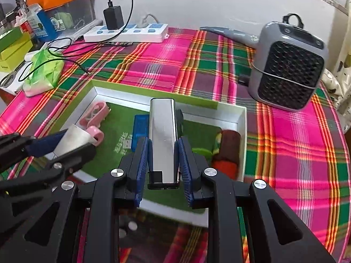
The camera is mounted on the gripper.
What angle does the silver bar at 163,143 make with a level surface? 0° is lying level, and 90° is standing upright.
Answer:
10°
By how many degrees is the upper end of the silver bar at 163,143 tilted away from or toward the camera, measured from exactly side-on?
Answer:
20° away
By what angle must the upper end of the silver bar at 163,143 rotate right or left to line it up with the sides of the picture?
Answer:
turn it 2° right
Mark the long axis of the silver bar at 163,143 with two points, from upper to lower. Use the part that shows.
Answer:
162,98 and 165,188
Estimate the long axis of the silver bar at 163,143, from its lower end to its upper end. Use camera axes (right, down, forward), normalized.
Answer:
x=-0.07, y=-0.92, z=0.38
